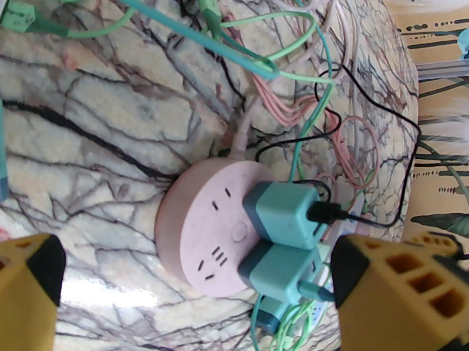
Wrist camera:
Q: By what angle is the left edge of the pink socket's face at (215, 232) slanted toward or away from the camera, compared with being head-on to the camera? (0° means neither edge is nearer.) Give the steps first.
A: Normal (right, down, forward): x=0.66, y=0.12, z=-0.74
Result: 39 deg toward the camera
